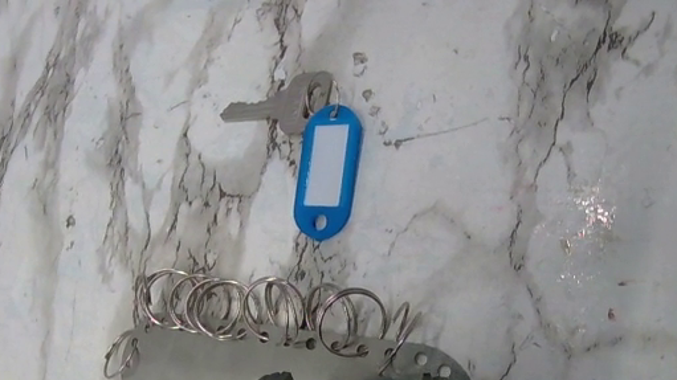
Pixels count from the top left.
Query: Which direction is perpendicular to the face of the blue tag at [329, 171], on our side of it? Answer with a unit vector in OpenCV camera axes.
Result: [-0.46, -0.30, -0.84]
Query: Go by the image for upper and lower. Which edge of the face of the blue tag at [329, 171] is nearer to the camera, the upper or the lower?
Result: the lower edge
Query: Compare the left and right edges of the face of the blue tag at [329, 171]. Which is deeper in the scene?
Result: the left edge
